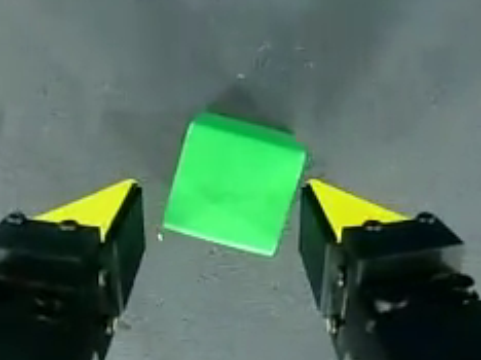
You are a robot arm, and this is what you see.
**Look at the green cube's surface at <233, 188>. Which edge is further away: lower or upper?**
The lower edge.

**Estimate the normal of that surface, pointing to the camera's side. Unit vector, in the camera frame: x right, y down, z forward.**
x=-0.03, y=0.22, z=-0.98

